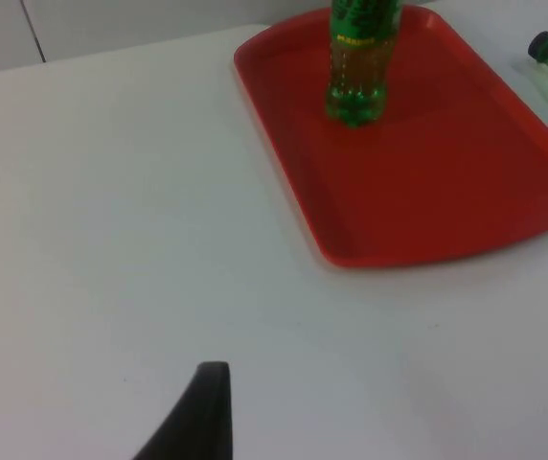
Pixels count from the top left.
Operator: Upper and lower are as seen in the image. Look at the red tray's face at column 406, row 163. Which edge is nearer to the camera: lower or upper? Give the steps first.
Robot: Normal (right, down, forward): x=-0.03, y=-0.65, z=-0.76
Result: The lower edge.
